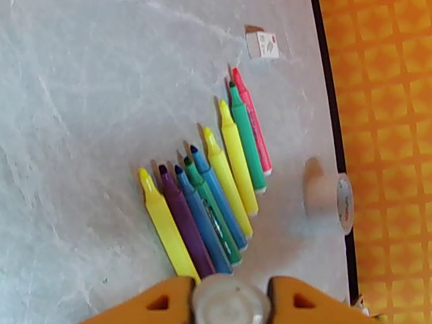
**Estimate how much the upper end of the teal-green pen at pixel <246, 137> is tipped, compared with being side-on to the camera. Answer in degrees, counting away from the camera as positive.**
-7

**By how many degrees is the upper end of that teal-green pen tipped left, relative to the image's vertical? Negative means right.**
16

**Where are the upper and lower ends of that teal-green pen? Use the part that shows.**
<230, 82> and <261, 192>

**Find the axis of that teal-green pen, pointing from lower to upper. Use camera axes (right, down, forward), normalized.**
[-0.27, -0.95, -0.16]

